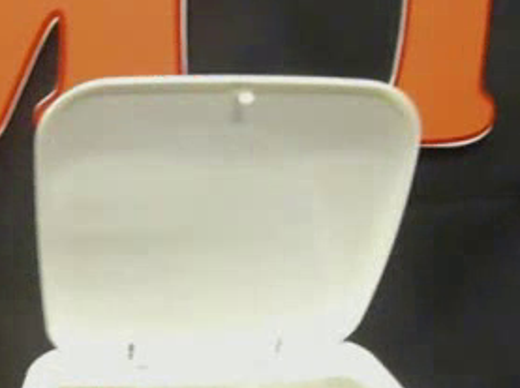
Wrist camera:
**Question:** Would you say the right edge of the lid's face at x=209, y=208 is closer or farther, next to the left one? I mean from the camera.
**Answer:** Farther.

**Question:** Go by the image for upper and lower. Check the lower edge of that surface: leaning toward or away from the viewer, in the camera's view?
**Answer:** Away.

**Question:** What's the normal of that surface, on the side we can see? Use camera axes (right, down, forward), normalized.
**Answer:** [0.31, 0.42, -0.85]

